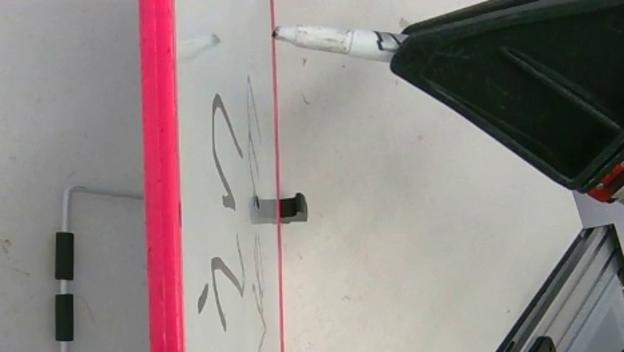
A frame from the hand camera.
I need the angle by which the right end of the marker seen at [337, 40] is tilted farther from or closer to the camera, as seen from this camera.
5 degrees closer to the camera.
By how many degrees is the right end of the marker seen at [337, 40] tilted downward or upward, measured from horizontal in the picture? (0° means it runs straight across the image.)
8 degrees downward.
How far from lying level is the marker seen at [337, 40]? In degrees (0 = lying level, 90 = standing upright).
44 degrees.
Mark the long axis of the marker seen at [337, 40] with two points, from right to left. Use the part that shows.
[402, 49] and [273, 32]
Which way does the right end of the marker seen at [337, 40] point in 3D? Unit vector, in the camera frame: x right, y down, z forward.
(0.98, 0.19, -0.08)
